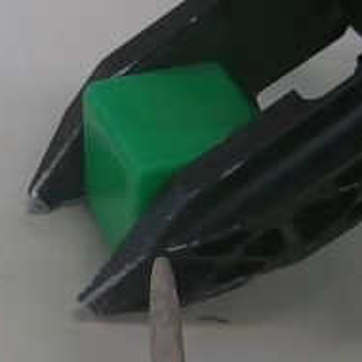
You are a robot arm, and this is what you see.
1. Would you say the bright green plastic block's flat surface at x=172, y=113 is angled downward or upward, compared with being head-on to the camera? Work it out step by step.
Normal (right, down, forward): [0.13, -0.77, -0.63]
Result: Upward.
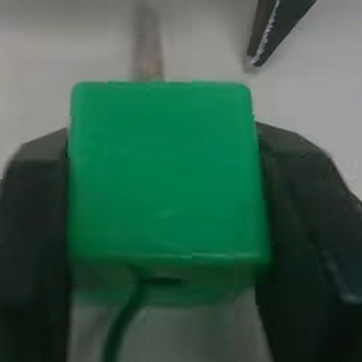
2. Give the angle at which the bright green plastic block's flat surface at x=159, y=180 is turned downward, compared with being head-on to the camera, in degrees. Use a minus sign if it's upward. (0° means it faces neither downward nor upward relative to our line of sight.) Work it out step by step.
Normal (right, down, forward): [0.08, -0.34, -0.94]
Result: -20
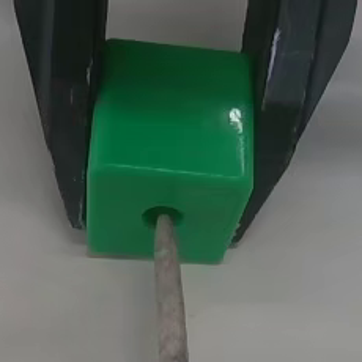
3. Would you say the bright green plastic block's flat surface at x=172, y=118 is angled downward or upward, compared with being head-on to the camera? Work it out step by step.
Normal (right, down, forward): [0.12, -0.49, -0.86]
Result: Upward.
